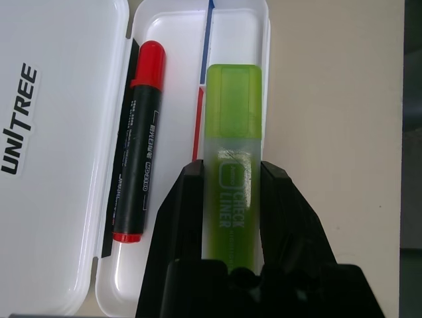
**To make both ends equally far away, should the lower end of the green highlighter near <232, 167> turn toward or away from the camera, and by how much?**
turn it away from the camera by 8°

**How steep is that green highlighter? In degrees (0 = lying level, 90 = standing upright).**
0°

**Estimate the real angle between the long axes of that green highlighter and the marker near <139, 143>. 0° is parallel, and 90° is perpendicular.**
3°

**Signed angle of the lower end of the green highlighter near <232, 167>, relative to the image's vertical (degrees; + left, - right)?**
2

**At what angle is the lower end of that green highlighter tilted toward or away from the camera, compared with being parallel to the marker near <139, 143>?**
away from the camera by 1°

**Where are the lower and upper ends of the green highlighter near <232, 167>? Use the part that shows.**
<228, 271> and <235, 65>

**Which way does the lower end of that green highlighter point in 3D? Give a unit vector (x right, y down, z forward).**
x=-0.04, y=0.99, z=-0.14

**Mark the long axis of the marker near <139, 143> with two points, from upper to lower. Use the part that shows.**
<153, 41> and <127, 243>

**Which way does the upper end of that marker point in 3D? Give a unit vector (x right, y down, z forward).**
x=0.09, y=-0.98, z=0.15

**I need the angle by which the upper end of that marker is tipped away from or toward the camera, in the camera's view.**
away from the camera by 12°

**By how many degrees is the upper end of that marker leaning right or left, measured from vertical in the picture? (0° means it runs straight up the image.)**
right by 8°

